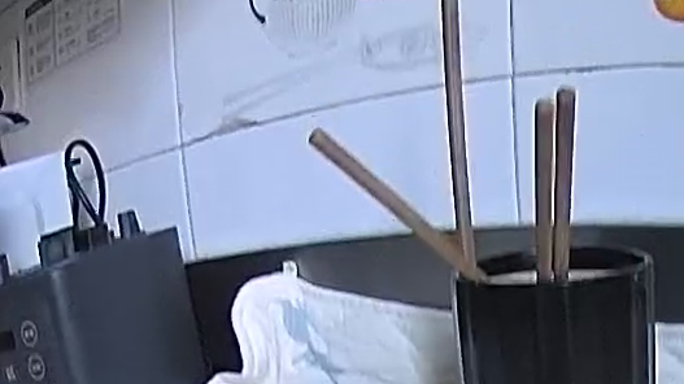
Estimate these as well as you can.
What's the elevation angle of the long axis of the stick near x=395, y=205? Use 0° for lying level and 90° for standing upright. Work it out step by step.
Ends: right x=480, y=280; left x=310, y=131
Axis, left to right (right, down, forward): x=0.71, y=0.61, z=0.35
Up: x=-0.14, y=-0.99, z=-0.05
Result: 46 degrees

